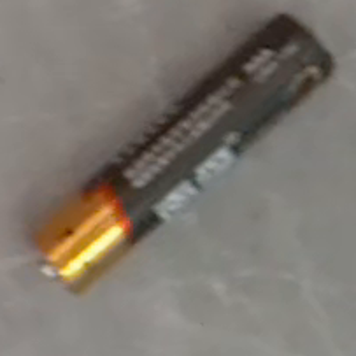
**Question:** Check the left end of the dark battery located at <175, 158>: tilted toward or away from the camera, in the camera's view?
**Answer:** toward

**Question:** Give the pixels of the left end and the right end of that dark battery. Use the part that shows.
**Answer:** <48, 272> and <314, 35>

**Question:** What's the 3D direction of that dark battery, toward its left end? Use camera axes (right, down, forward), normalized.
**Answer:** x=-0.74, y=0.66, z=-0.13

